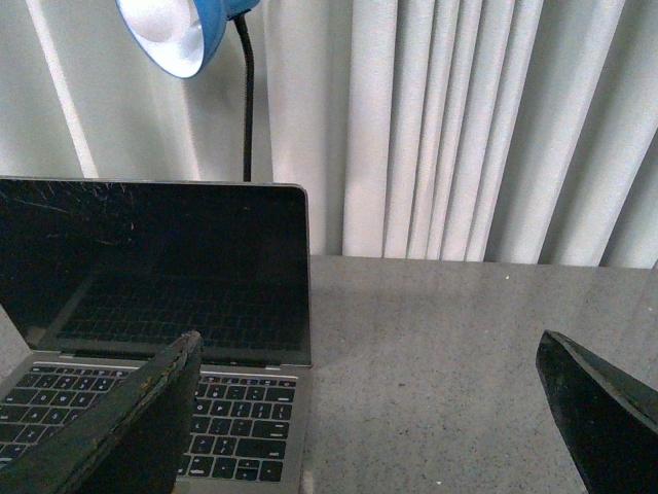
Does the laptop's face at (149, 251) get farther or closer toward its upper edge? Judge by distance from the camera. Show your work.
Normal (right, down, forward): (-0.06, 0.61, -0.79)
Result: closer
